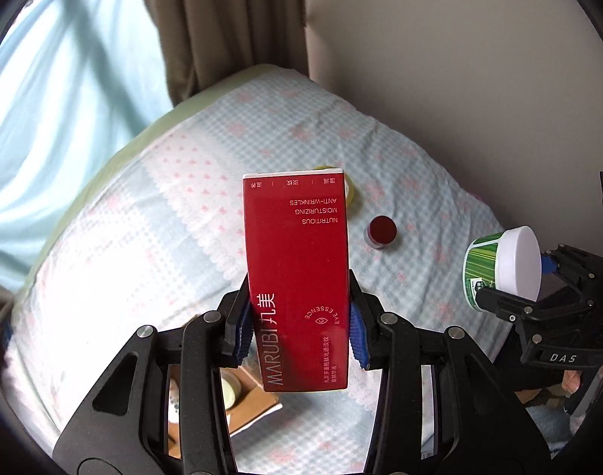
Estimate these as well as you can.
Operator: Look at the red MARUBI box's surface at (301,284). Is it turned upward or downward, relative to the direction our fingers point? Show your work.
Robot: Normal (right, down, forward): (0.00, 0.11, -0.99)
Fingers: (-0.01, -0.35, 0.94)
Result: up
